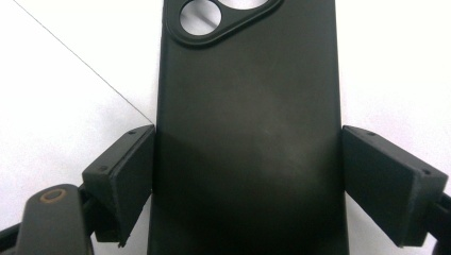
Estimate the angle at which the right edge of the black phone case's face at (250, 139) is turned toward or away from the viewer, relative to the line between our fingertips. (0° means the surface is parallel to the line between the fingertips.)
1 deg toward the viewer
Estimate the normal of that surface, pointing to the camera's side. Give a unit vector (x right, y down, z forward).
x=-0.01, y=-0.06, z=-1.00
